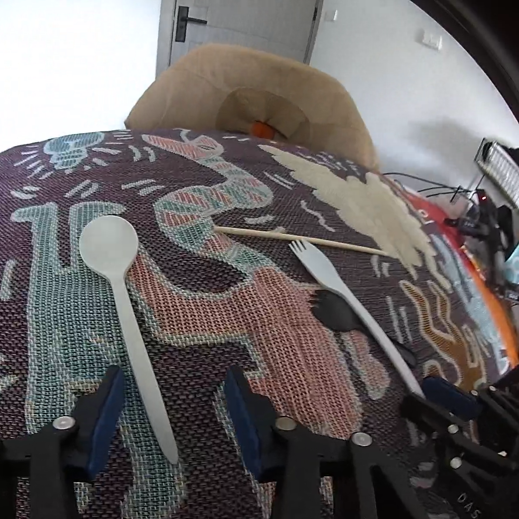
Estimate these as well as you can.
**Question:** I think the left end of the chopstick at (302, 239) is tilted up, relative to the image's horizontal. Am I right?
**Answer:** yes

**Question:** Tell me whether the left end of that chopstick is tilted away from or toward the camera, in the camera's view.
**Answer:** toward the camera

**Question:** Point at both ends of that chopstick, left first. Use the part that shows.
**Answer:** (213, 229) and (389, 255)

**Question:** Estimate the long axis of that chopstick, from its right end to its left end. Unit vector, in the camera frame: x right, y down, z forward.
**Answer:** [-0.92, -0.06, -0.38]

